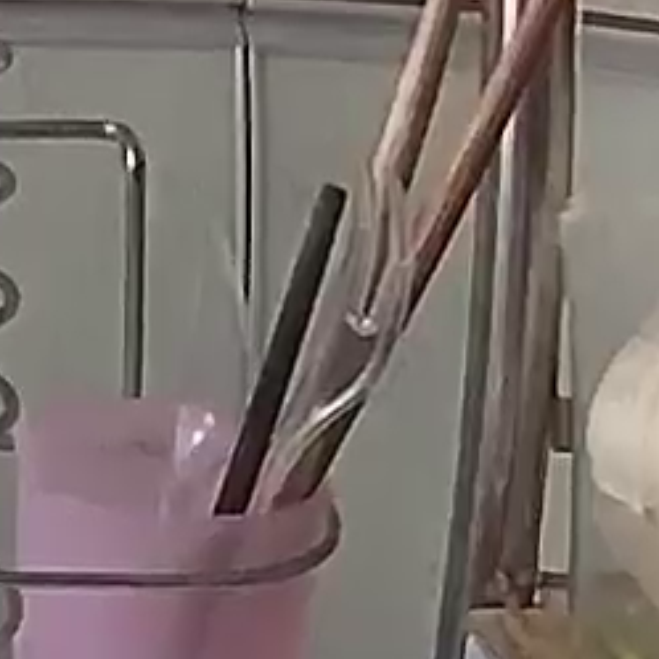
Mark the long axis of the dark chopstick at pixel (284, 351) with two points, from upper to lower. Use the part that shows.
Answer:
(339, 183) and (225, 518)
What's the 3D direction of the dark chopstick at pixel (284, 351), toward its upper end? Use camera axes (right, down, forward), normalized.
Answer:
(0.33, -0.88, -0.35)
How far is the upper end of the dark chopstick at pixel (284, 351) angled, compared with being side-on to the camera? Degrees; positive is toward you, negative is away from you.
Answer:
22
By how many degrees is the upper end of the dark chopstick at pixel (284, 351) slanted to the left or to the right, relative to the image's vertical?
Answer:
19 degrees right
